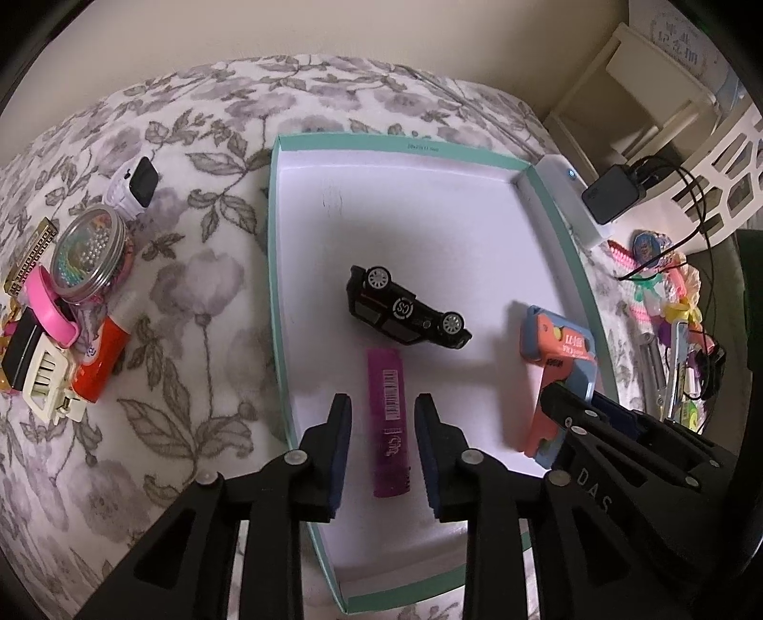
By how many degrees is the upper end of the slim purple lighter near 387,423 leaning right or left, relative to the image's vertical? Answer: left by 3 degrees
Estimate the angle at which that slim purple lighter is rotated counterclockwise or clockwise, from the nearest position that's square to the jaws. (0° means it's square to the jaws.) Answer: counterclockwise by 4 degrees
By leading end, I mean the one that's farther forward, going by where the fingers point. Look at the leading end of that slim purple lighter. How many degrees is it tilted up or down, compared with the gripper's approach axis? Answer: up by 60 degrees
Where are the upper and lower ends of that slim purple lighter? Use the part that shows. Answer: 383,348 and 391,497
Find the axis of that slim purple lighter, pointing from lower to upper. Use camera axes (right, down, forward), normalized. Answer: [-0.05, -0.95, 0.31]
